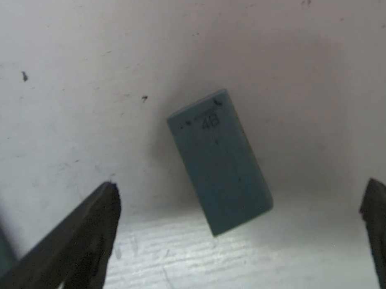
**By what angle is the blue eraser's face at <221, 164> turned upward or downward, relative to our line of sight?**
Downward by 21 degrees

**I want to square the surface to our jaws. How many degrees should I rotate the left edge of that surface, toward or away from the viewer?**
Turn it toward the viewer by 3 degrees

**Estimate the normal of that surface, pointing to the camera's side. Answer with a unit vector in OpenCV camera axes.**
[-0.20, 0.29, -0.93]

